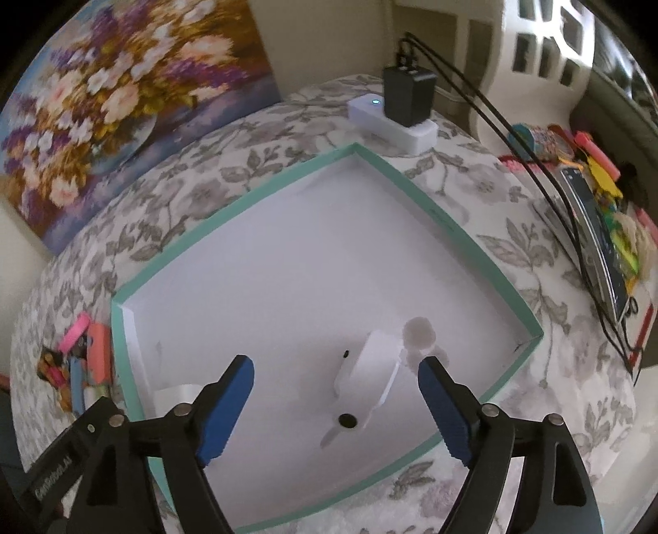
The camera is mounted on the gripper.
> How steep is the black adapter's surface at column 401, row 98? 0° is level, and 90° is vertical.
88°
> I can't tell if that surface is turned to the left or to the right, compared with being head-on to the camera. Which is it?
left
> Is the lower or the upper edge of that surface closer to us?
upper
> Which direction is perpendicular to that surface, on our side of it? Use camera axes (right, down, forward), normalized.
x=-0.77, y=0.62, z=-0.18
